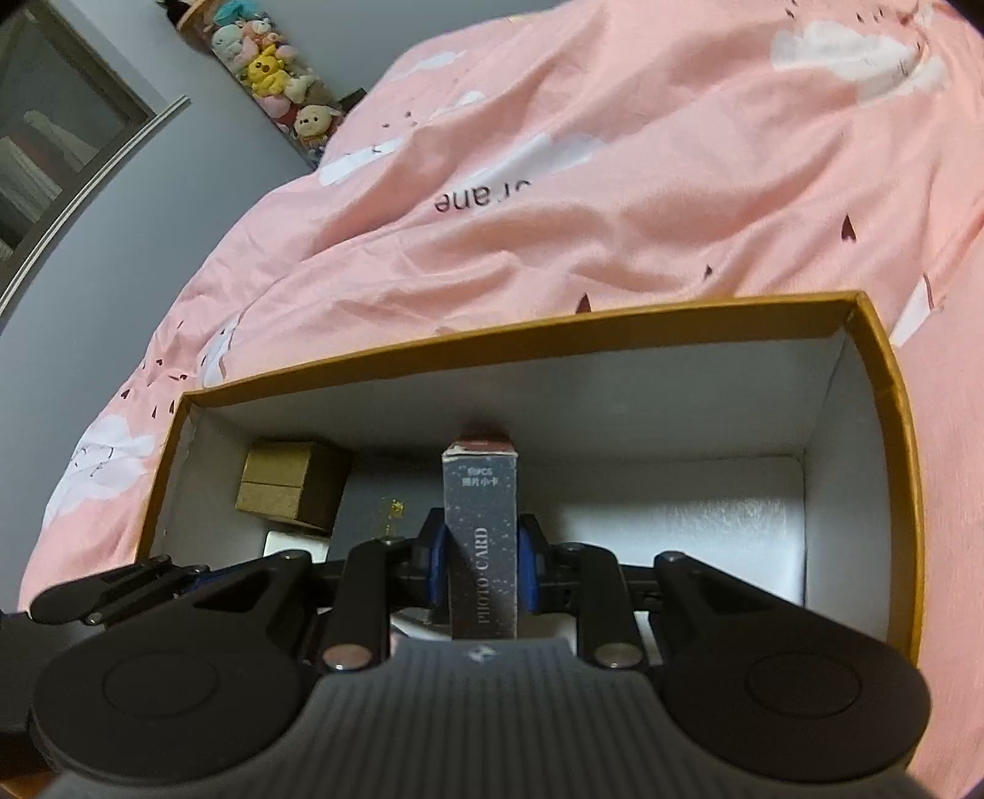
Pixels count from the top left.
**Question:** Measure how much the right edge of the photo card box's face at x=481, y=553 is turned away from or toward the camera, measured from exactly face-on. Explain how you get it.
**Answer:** Normal (right, down, forward): [0.00, -0.04, -1.00]
Result: 1 deg toward the camera.

